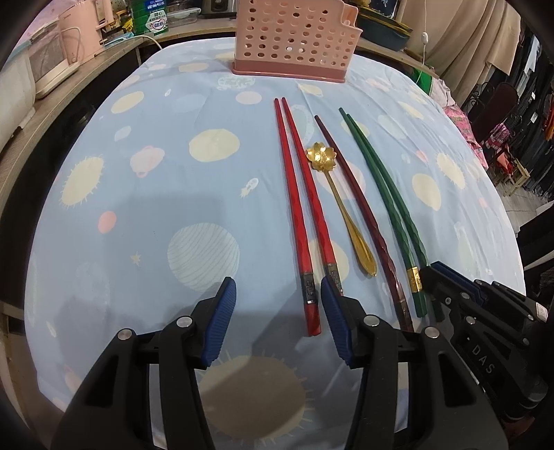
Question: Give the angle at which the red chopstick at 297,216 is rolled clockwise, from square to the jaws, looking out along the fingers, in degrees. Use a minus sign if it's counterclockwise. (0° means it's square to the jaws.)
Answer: -8

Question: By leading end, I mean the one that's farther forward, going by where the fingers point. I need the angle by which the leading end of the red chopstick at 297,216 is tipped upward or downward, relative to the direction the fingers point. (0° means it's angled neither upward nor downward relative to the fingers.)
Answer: Up by 48°.

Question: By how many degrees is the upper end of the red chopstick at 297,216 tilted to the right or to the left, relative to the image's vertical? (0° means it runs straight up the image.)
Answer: Left by 9°.

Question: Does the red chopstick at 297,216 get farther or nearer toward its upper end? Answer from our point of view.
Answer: Farther.

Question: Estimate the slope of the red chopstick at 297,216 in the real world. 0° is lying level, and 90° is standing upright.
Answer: 0°.

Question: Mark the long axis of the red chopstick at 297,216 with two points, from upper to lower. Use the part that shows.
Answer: 275,98 and 314,335

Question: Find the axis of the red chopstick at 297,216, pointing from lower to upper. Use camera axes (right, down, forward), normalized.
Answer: (-0.10, -0.89, 0.44)

